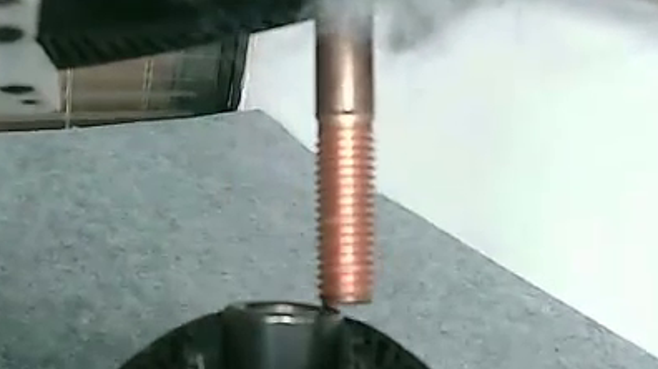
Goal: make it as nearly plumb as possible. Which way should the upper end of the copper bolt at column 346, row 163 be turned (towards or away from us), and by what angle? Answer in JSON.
{"turn": "towards", "degrees": 23}
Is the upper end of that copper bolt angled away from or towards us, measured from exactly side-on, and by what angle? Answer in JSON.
{"direction": "away", "degrees": 1}
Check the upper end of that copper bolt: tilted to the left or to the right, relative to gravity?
left
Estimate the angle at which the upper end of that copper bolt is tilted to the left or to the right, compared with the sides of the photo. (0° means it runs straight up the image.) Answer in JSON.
{"direction": "right", "degrees": 1}
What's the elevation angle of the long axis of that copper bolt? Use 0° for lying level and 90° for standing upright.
65 degrees
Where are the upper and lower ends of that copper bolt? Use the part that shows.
column 348, row 17 and column 344, row 306
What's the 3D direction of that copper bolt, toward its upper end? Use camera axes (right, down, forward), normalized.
(0.01, -1.00, -0.01)
